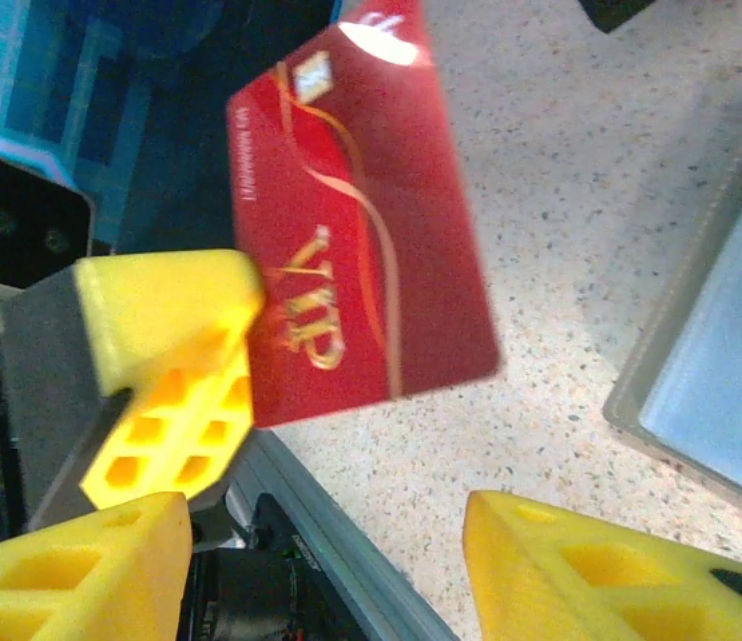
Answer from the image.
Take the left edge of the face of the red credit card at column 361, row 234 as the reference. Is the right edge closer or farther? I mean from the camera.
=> closer
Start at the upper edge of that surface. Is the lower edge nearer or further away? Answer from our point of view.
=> nearer
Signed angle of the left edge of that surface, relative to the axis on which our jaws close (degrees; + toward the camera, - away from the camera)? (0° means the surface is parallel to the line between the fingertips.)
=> -41
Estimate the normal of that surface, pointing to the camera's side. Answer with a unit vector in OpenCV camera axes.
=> x=-0.59, y=-0.15, z=-0.80
